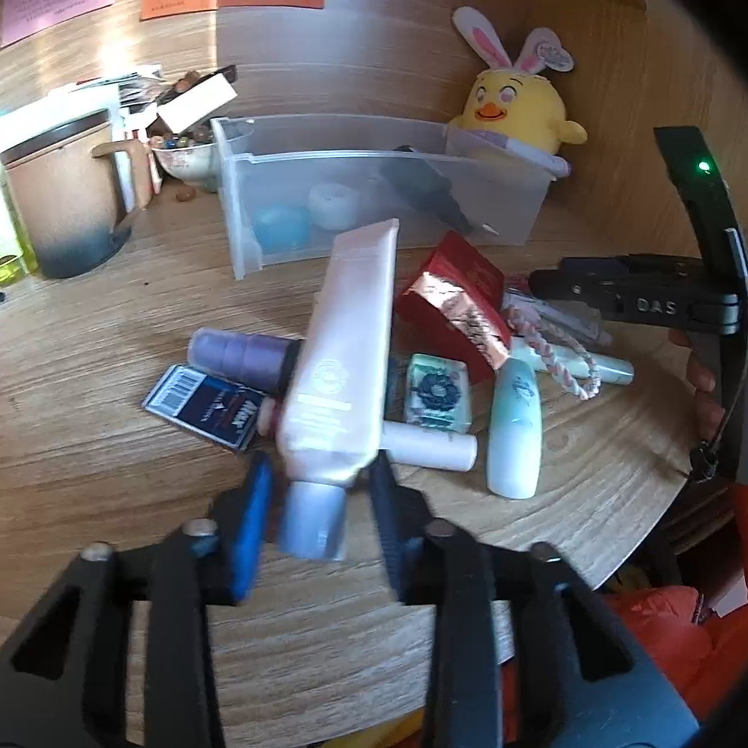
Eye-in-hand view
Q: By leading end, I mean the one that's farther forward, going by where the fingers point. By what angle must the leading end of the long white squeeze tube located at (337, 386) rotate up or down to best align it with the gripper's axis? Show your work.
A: Ends: upper (369, 214); lower (302, 557)
Axis, lower to upper (right, down, forward): x=0.13, y=-0.88, z=0.45
Fingers: x=-0.16, y=-0.27, z=0.95
Result: Turn it down by 49 deg
